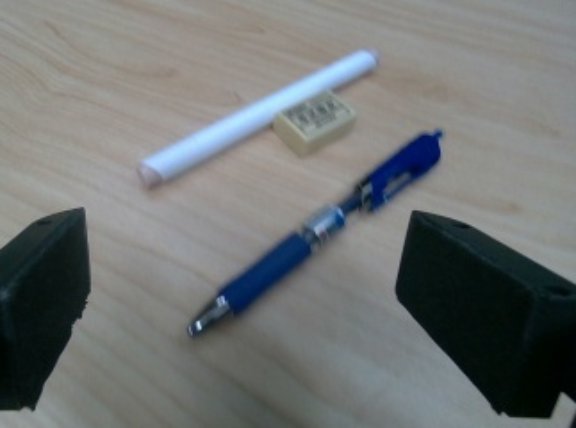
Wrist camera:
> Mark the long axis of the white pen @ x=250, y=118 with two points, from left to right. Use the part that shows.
x=141, y=176 and x=375, y=54
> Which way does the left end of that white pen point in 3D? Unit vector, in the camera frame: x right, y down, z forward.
(-0.73, 0.49, -0.48)
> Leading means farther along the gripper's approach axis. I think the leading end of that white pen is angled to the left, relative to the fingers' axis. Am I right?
no
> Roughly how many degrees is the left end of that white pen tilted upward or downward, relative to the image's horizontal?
28 degrees down
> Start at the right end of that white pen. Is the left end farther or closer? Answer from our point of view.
closer
